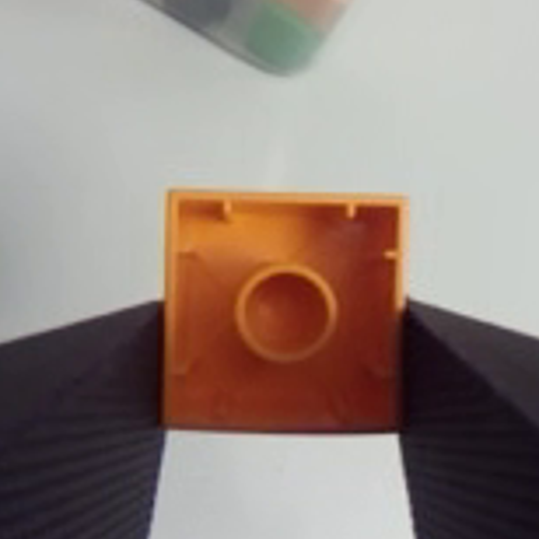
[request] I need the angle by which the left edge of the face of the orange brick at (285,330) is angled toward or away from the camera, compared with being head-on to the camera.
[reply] 1° away
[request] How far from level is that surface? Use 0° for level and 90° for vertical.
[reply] 17°
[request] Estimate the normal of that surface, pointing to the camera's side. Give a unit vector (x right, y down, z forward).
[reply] (-0.04, -0.04, -1.00)
